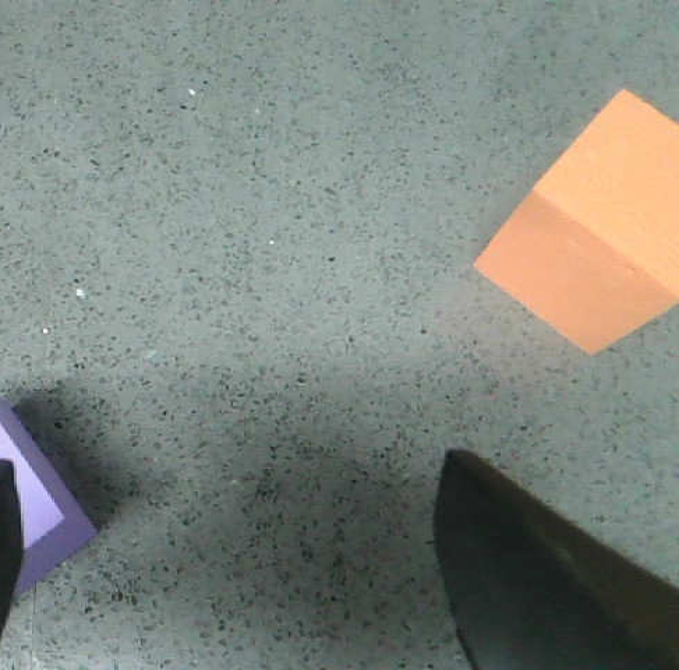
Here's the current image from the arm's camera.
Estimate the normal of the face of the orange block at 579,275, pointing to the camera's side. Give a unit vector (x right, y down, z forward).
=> (-0.64, 0.68, -0.35)
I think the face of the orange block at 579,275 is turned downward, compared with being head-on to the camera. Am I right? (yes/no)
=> yes
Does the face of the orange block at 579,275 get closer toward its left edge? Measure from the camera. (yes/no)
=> no
